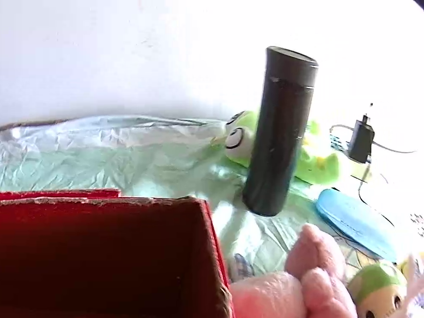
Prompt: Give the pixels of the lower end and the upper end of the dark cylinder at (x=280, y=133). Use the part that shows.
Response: (x=257, y=214) and (x=294, y=51)

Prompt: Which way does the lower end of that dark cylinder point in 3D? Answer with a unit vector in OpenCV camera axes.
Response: x=-0.15, y=0.85, z=0.50

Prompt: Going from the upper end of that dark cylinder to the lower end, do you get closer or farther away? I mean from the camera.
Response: farther away

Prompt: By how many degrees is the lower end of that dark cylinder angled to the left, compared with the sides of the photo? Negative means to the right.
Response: 13

